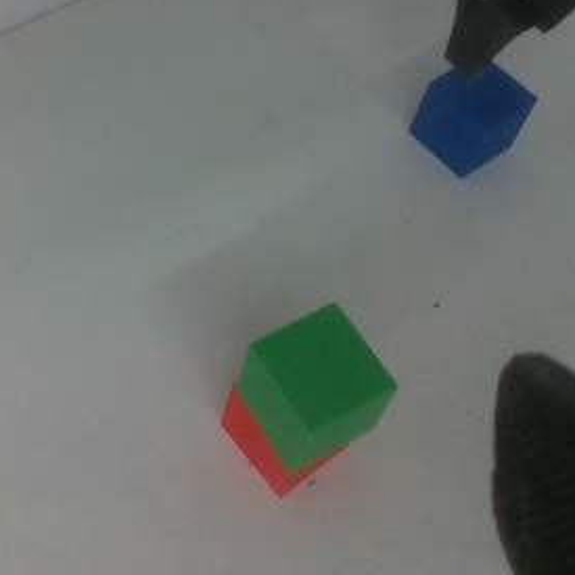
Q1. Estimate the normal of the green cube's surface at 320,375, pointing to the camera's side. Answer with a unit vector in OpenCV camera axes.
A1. x=0.12, y=-0.44, z=-0.89

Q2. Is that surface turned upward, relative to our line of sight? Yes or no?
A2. Yes.

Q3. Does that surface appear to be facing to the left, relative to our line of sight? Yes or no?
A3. No.

